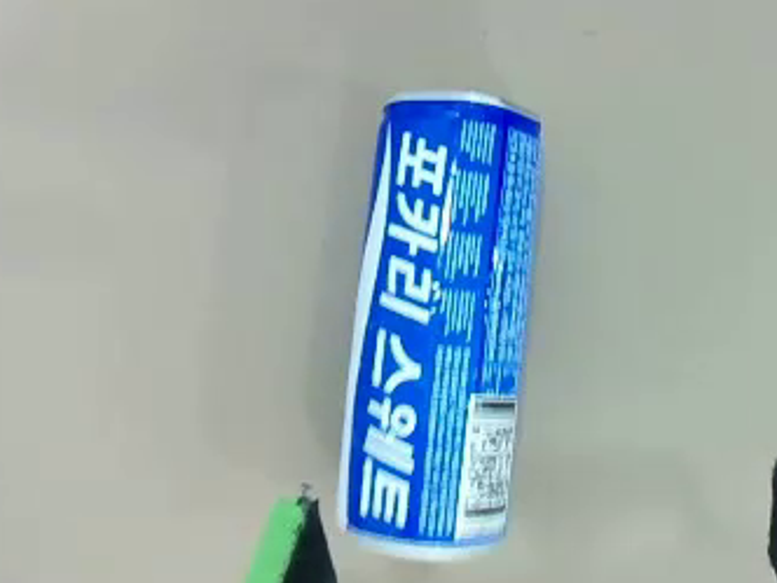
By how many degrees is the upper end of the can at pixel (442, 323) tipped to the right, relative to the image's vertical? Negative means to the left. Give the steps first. Ends: upper (470, 91); lower (420, 556)
Result: 6
